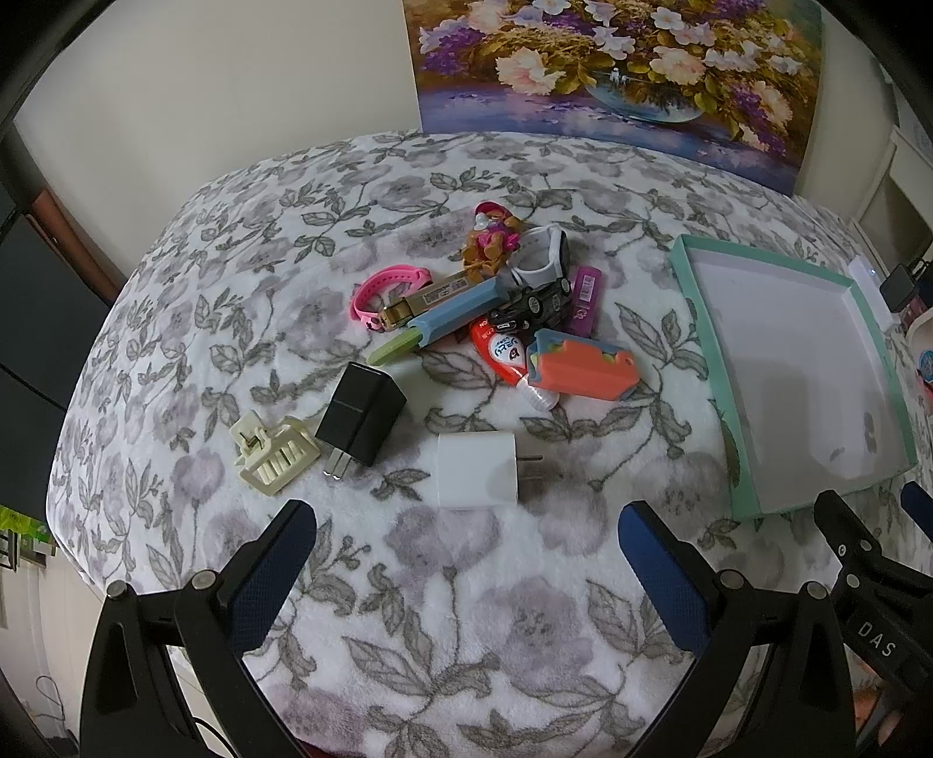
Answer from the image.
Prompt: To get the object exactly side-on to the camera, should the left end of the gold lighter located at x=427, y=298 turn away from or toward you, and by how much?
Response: Turn it away from me by 24 degrees

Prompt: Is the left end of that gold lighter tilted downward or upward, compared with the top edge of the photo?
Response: Down

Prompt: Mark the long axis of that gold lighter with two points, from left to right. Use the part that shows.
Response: x=381, y=322 and x=474, y=275

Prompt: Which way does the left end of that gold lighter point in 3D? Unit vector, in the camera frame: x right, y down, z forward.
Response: [-0.77, 0.51, -0.38]

